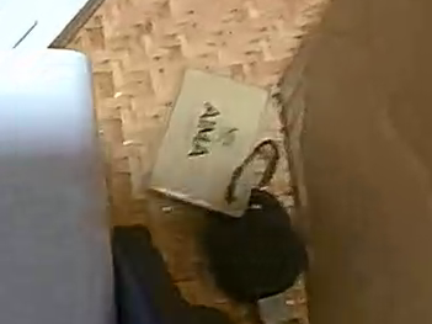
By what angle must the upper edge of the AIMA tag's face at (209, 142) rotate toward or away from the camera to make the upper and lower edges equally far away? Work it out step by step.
Normal (right, down, forward): [0.15, -0.55, -0.82]
Result: turn it 35 degrees toward the camera

